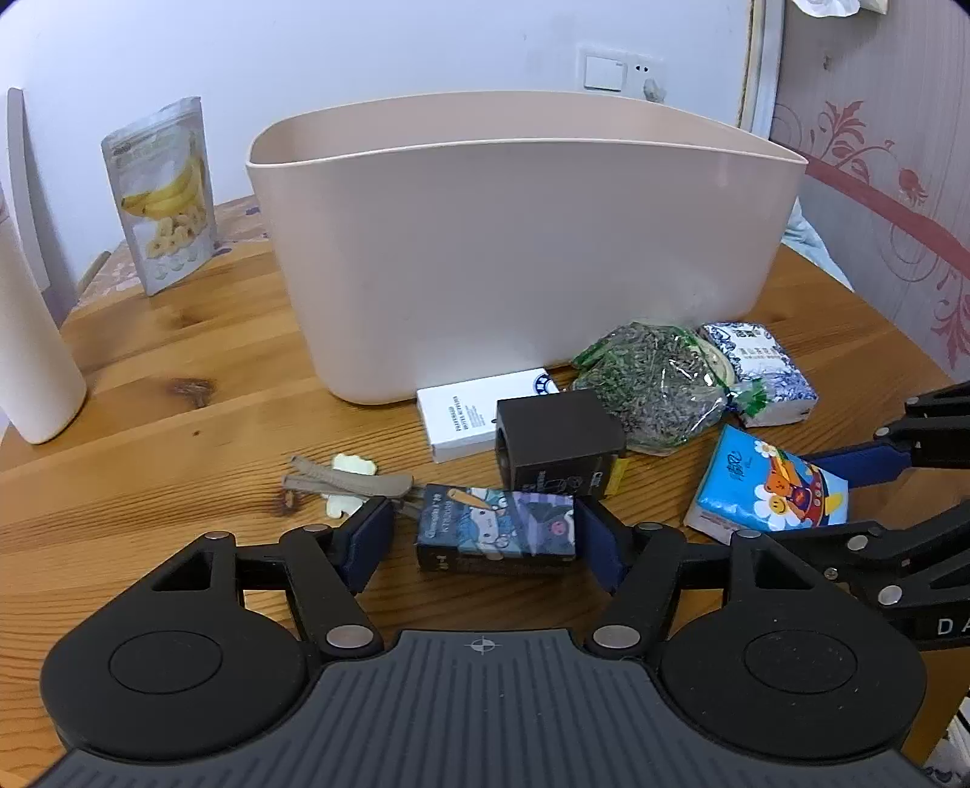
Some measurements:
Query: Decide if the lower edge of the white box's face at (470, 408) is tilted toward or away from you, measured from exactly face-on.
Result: Toward
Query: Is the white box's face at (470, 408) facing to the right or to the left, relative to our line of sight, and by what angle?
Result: 0 deg
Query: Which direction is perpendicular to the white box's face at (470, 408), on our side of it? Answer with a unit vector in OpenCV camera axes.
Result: x=0.03, y=-0.69, z=-0.72
